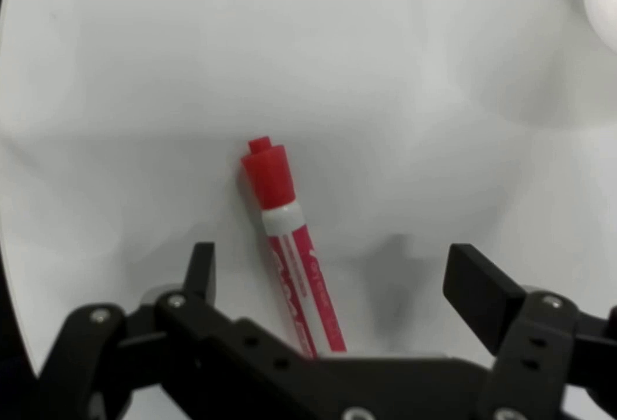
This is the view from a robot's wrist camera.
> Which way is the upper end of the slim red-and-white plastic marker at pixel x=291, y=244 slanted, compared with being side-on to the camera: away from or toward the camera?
Toward the camera
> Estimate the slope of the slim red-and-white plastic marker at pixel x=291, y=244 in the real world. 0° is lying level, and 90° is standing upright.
4 degrees
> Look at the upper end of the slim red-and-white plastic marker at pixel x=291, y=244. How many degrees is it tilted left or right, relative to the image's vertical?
Left by 17 degrees
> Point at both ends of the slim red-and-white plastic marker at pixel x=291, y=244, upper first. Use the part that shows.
x=258, y=138 and x=326, y=357
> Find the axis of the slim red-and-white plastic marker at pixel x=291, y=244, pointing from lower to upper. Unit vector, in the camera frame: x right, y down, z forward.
[-0.29, -0.95, -0.13]
